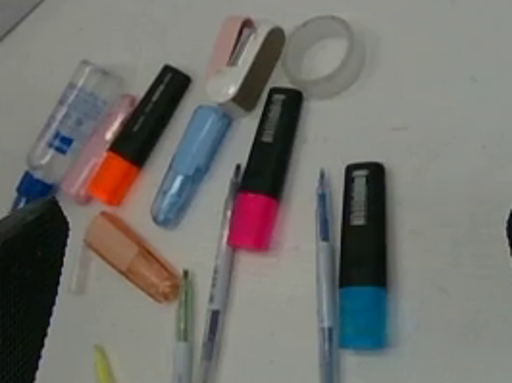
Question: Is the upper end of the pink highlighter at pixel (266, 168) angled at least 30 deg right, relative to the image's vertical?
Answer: no

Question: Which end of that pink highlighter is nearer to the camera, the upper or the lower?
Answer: the lower end

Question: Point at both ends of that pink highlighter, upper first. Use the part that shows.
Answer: (287, 87) and (245, 250)

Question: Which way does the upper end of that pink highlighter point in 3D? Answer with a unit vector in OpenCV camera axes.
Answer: x=0.25, y=-0.95, z=0.20

